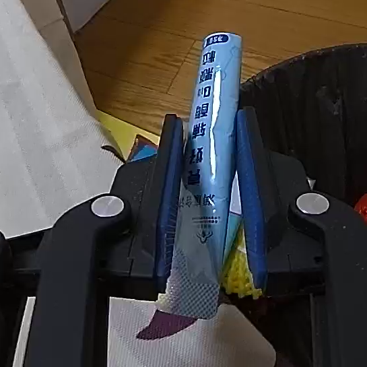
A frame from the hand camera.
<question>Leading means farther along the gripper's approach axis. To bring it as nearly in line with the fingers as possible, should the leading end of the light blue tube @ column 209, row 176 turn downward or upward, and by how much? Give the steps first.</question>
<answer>Ends: upper column 223, row 32; lower column 194, row 317
Axis, lower to upper (right, down, forward): x=0.13, y=-0.93, z=0.34
Fingers: x=0.04, y=-0.61, z=0.79
Result: Turn it 32 degrees down</answer>
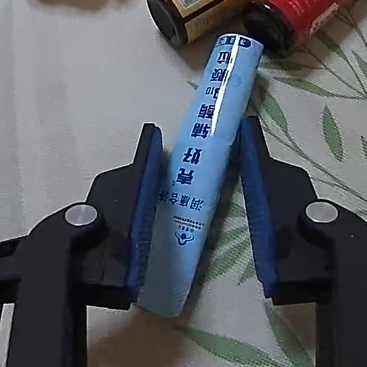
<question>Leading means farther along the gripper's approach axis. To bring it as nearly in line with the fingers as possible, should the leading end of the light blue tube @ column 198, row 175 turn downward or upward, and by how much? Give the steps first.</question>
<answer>Ends: upper column 237, row 33; lower column 156, row 315
Axis, lower to upper (right, down, forward): x=0.28, y=-0.93, z=0.22
Fingers: x=0.02, y=-0.59, z=0.81
Result: Turn it 40 degrees down</answer>
